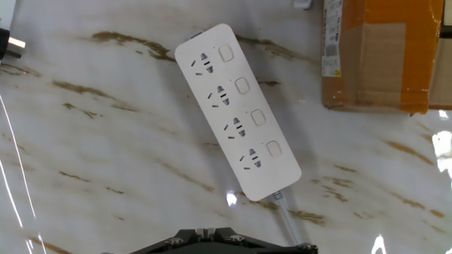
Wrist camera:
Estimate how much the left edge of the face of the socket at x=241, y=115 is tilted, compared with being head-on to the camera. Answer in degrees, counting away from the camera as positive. -6
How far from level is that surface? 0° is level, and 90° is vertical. 0°
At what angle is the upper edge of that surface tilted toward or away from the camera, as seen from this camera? 1° toward the camera
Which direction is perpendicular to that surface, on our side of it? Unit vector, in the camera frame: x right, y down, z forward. (0.07, 0.06, -1.00)
